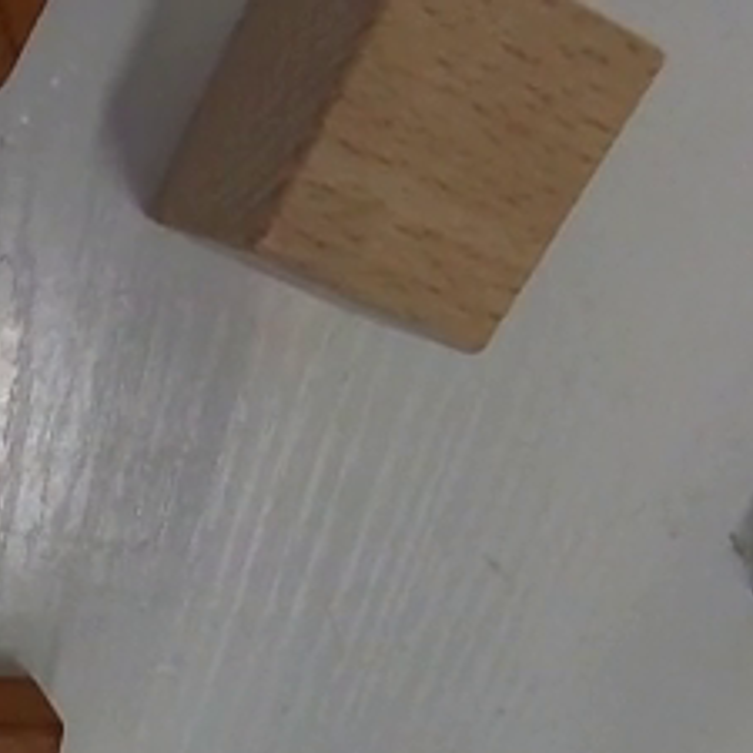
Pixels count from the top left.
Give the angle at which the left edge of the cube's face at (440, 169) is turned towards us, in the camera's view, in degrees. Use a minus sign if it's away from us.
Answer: 29
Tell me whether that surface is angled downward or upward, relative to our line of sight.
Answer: Down
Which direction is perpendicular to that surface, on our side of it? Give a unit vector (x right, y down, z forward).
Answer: (0.45, 0.26, -0.86)
